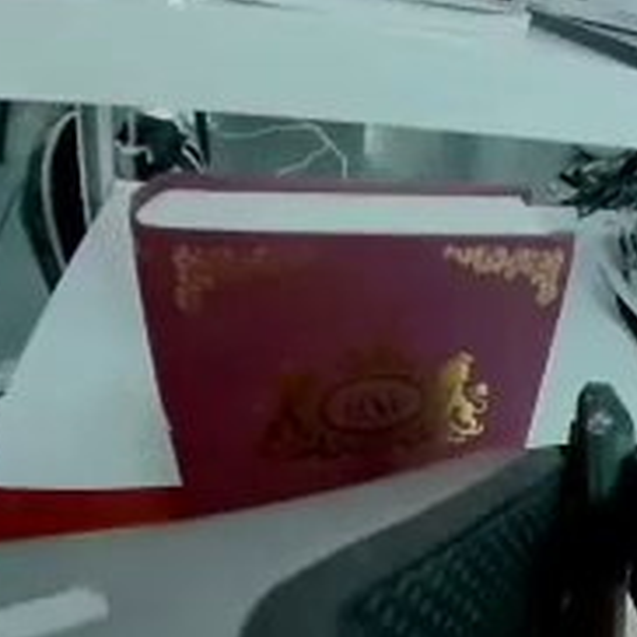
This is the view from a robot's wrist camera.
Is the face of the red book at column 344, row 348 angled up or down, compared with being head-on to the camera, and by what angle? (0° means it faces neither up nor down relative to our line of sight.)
38 degrees down
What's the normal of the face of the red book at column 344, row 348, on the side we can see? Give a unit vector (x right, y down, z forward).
x=0.04, y=0.58, z=-0.81
